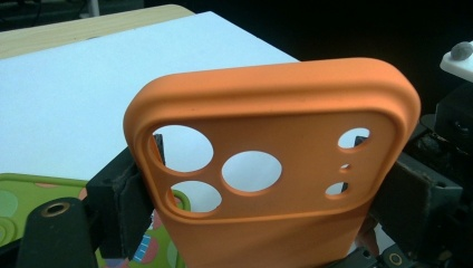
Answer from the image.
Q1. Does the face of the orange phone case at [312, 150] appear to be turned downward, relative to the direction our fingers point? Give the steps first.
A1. Normal (right, down, forward): x=0.00, y=0.62, z=-0.79
Fingers: x=0.00, y=-0.32, z=0.95
Result: Yes

